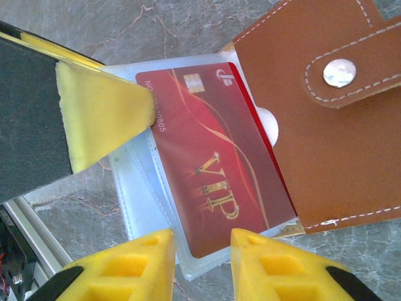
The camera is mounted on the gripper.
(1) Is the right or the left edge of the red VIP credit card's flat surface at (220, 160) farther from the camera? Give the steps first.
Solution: Normal (right, down, forward): [0.23, -0.35, -0.91]
Result: the right edge
